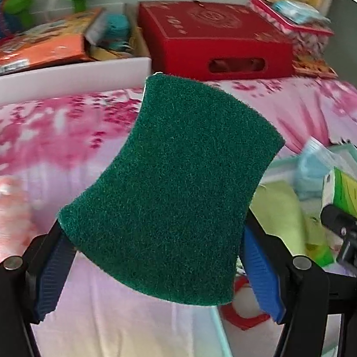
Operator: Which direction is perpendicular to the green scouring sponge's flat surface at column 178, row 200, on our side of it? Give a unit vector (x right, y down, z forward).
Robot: (0.17, -0.27, -0.95)
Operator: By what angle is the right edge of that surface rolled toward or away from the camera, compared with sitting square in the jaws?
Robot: 4° away
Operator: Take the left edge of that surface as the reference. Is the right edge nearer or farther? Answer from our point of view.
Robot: farther
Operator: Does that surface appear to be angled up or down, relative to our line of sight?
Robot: up
